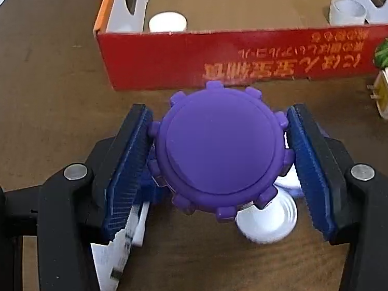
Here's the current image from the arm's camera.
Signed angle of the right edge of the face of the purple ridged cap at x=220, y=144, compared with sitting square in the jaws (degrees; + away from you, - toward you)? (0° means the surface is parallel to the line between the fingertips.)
-2
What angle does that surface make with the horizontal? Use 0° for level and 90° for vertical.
20°.
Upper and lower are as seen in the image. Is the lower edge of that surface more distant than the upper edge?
No.
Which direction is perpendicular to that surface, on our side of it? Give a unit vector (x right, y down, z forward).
[-0.09, -0.20, -0.98]
